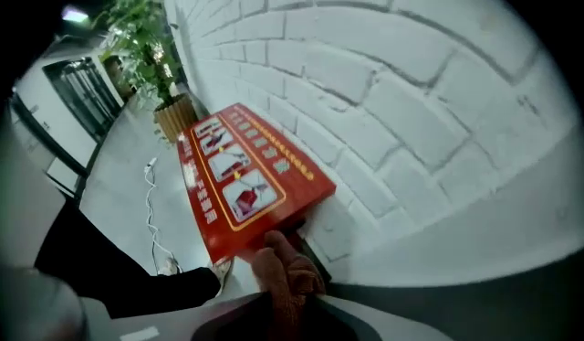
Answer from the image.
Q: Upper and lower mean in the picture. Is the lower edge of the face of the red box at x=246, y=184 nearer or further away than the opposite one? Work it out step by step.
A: Normal (right, down, forward): [-0.02, -0.67, -0.74]
Result: nearer
